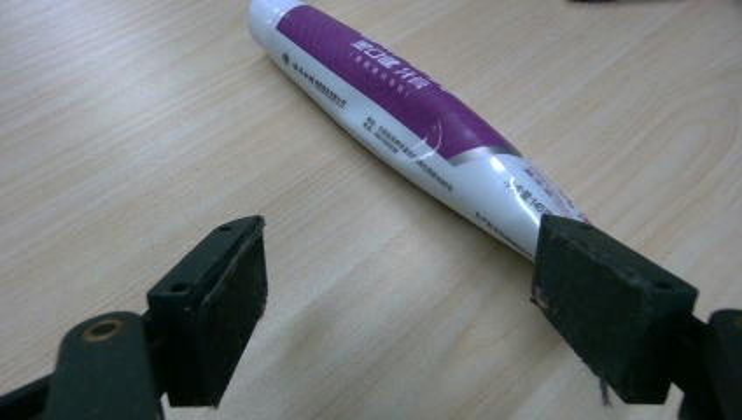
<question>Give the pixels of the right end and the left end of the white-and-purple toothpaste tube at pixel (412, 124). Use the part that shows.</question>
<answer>(564, 241) and (253, 3)</answer>
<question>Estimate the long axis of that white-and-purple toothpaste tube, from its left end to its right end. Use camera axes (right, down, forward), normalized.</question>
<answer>[0.69, 0.64, -0.36]</answer>
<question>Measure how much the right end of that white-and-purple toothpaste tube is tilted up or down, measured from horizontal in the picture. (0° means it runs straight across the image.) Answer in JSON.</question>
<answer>{"direction": "down", "degrees": 37}</answer>
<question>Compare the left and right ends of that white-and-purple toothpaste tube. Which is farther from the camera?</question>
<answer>left</answer>
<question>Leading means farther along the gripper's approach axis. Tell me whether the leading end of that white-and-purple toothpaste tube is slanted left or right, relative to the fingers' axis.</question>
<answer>left</answer>
